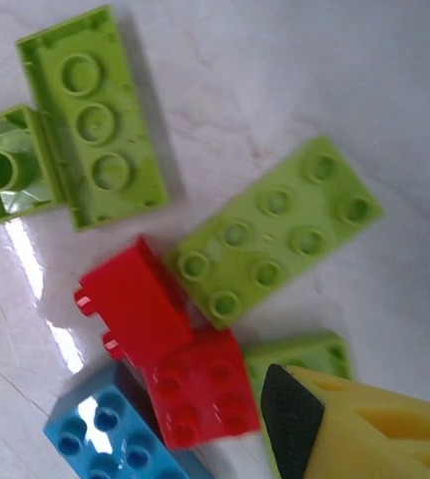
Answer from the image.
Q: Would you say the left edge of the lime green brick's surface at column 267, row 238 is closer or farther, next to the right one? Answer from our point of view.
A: closer
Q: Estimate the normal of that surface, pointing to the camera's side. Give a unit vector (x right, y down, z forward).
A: (0.14, 0.11, -0.98)
